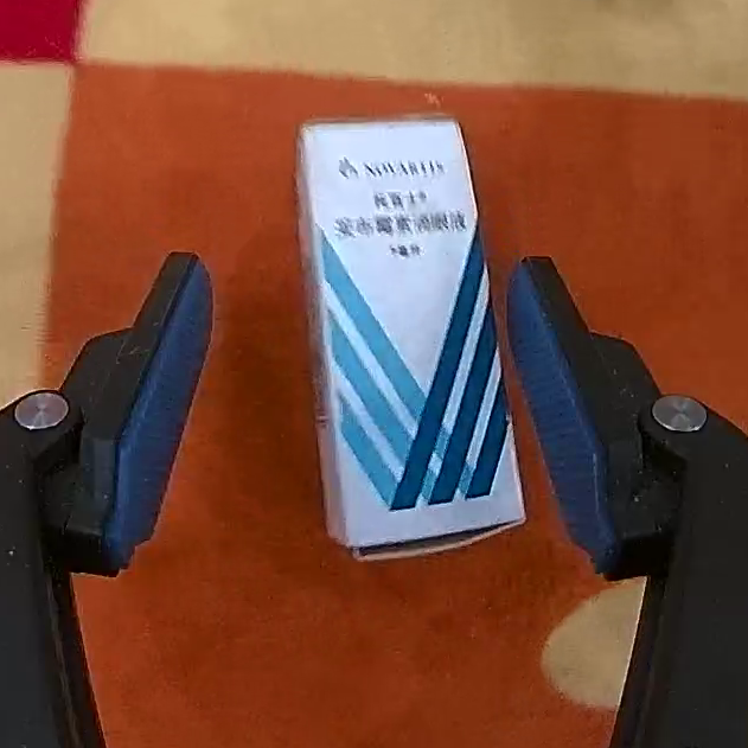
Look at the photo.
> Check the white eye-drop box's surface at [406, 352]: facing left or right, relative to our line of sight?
Right
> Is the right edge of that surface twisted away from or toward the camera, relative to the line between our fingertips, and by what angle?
Away by 6 degrees
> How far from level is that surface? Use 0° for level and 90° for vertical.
3 degrees
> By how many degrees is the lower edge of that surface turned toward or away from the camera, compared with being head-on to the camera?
Toward by 8 degrees
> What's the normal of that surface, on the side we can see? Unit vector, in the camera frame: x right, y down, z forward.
x=0.14, y=-0.11, z=-0.98
